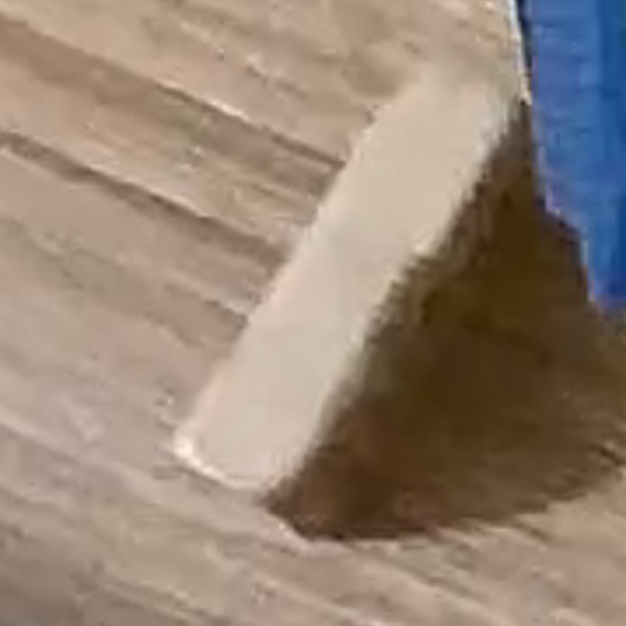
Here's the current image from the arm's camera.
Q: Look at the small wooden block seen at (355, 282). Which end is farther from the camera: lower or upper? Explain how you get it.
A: Ends: upper (484, 74); lower (221, 485)
Axis, lower to upper (right, down, forward): (0.50, -0.85, 0.17)
Result: the upper end
